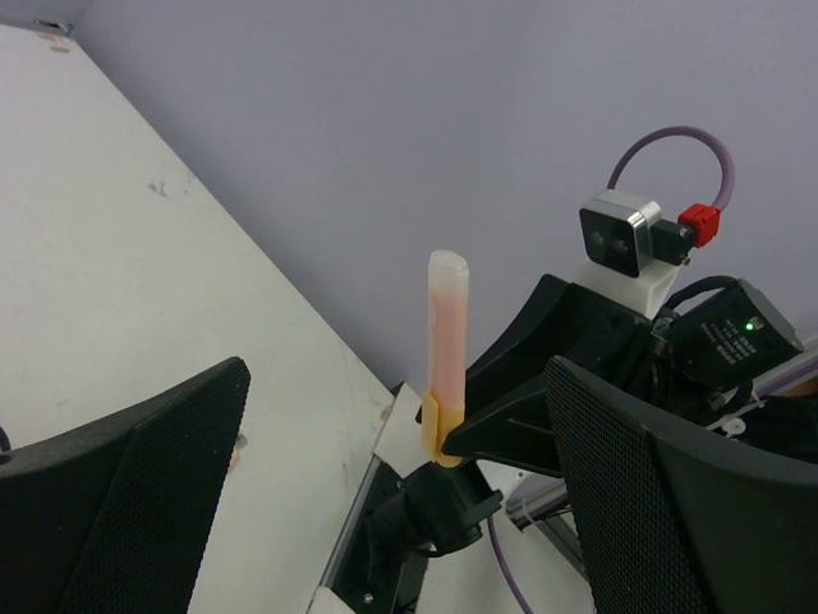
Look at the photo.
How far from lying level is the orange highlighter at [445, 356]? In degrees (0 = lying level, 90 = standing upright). 44 degrees
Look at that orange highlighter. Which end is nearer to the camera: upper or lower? the upper end
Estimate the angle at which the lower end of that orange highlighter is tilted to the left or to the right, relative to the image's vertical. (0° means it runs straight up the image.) to the left by 4 degrees
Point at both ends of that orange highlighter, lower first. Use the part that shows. [438, 465] and [453, 251]
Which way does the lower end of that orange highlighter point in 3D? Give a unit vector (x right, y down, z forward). (-0.03, 0.90, 0.43)
